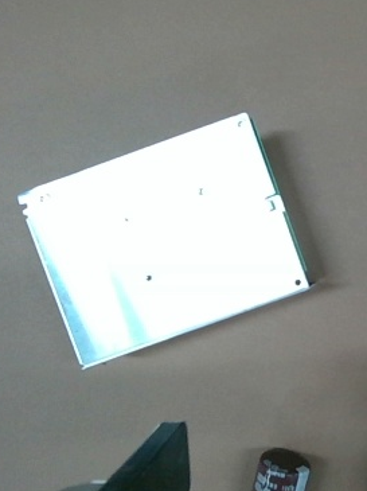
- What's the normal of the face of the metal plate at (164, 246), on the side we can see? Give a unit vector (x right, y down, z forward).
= (-0.33, 0.02, -0.94)
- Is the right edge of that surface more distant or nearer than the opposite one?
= Nearer.
